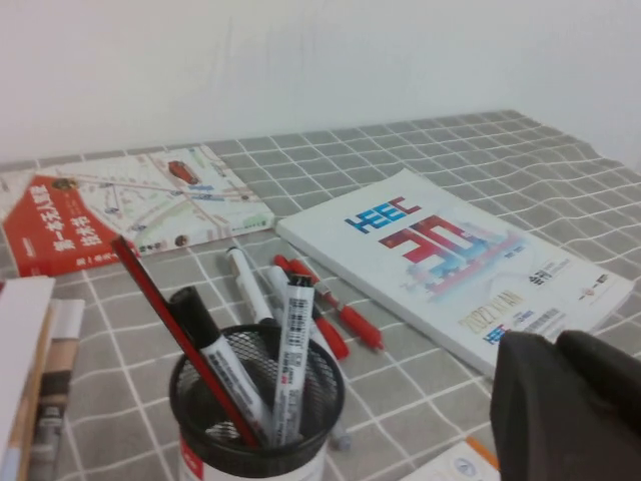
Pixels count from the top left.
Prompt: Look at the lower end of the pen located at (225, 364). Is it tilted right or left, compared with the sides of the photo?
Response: Right.

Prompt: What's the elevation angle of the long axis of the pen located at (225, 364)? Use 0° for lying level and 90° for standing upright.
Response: 51°.

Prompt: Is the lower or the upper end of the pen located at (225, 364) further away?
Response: Lower.

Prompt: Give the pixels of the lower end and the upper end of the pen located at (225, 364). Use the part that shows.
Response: (274, 438) and (177, 291)

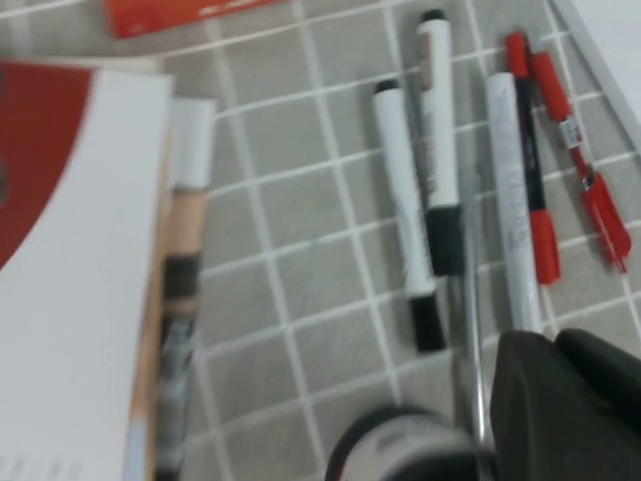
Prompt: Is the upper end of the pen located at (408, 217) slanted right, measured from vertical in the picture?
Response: No.

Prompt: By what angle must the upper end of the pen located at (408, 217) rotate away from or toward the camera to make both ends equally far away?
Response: Turn it 11° toward the camera.

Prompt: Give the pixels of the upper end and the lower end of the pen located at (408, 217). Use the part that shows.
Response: (384, 81) and (433, 351)

